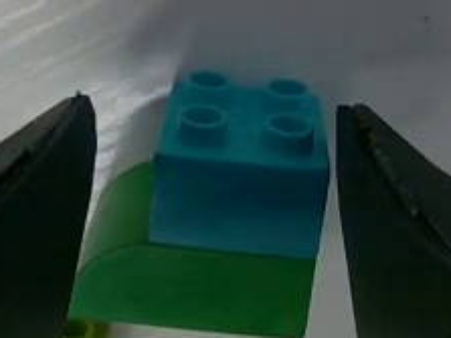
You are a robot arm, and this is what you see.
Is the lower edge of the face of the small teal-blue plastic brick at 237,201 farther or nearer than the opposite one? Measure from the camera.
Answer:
Farther.
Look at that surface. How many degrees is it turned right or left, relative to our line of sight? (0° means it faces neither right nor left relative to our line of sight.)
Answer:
5° left.
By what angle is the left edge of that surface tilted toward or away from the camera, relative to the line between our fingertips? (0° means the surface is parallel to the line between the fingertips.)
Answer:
3° away from the camera.
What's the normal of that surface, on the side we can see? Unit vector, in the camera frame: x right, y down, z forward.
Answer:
[-0.09, 0.53, -0.84]
